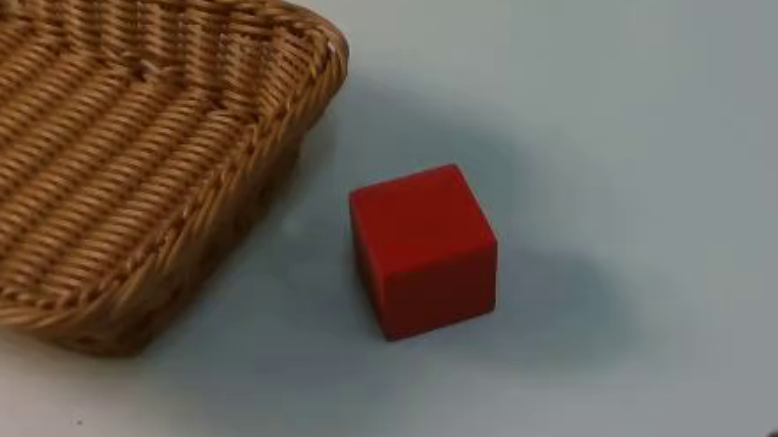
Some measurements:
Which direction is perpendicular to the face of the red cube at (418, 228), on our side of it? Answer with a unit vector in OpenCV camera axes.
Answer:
(-0.11, -0.66, -0.74)
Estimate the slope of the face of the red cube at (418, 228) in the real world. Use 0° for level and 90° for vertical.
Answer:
3 degrees.
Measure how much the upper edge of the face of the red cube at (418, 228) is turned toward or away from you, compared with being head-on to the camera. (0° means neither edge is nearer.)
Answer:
Away from me by 41 degrees.
